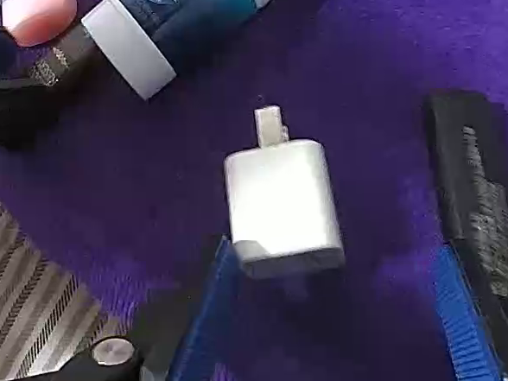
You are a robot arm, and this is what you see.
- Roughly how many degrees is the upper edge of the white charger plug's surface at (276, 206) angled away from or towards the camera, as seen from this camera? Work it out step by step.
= Normal (right, down, forward): [-0.29, -0.33, -0.90]
Result: Away by 18°.
